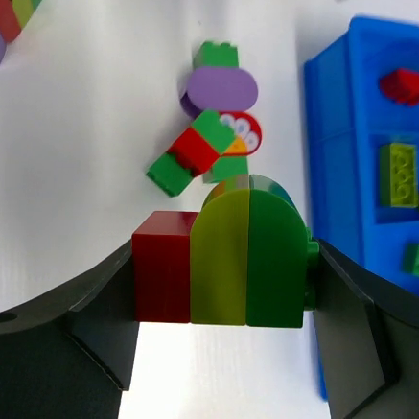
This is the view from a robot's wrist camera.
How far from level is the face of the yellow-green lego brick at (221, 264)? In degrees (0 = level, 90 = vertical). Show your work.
Normal (right, down, forward): x=-0.13, y=0.24, z=-0.96
Up: x=0.27, y=-0.04, z=-0.96
Result: 28 degrees
